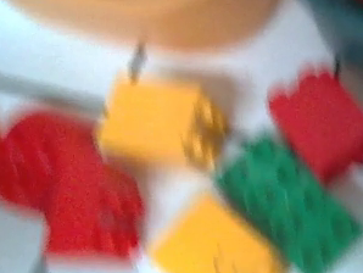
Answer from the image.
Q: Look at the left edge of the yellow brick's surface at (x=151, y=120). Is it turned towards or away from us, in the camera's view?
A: Away.
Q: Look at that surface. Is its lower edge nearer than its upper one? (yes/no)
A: Yes.
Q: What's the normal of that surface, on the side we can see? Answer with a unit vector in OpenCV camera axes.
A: x=-0.35, y=-0.34, z=-0.87
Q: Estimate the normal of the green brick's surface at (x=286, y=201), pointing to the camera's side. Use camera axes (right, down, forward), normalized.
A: x=-0.34, y=-0.34, z=-0.88
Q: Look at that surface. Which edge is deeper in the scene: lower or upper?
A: Upper.
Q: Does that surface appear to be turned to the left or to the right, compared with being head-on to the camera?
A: Left.
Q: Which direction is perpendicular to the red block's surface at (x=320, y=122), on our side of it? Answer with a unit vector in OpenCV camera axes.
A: x=-0.36, y=-0.33, z=-0.87
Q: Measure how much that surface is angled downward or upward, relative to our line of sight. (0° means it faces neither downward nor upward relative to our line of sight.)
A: Up by 21°.
